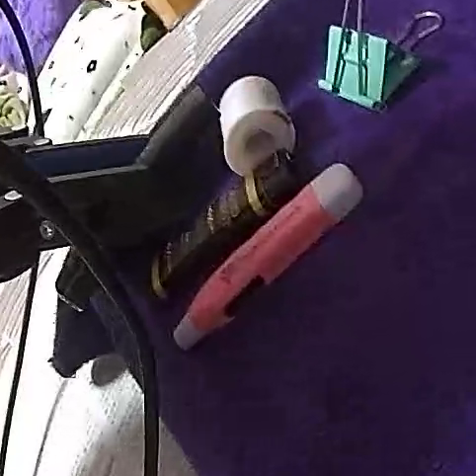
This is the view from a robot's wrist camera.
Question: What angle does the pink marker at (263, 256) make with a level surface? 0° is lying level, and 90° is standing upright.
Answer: 1°.

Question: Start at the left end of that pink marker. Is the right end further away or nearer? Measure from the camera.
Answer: Nearer.

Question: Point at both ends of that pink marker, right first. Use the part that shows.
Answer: (355, 175) and (178, 341)

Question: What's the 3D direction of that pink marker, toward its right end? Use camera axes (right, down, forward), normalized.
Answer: [0.74, -0.62, -0.26]

